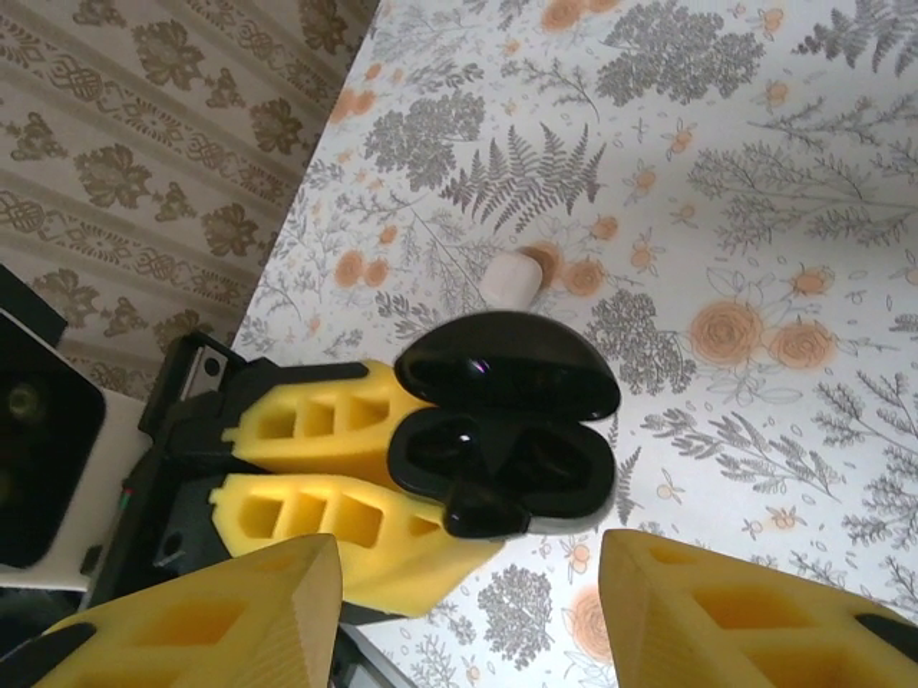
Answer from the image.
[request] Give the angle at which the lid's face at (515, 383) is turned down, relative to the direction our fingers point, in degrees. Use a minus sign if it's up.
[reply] 21
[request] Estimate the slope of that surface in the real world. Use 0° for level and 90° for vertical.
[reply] 61 deg.
